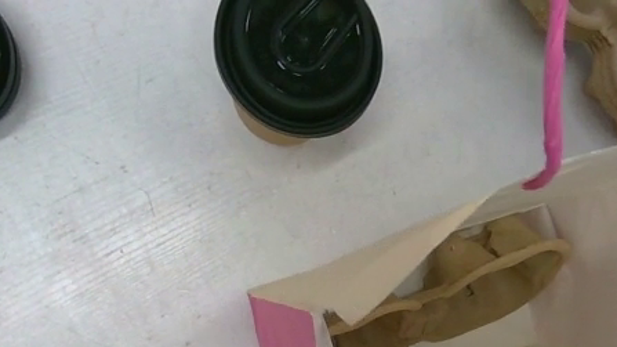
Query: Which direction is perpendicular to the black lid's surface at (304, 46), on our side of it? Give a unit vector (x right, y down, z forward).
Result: x=0.18, y=-0.16, z=-0.97
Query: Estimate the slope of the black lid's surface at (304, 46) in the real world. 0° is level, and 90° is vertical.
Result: 1°
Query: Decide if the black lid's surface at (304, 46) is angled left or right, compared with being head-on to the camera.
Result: Right
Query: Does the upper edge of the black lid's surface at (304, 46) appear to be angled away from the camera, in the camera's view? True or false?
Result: True
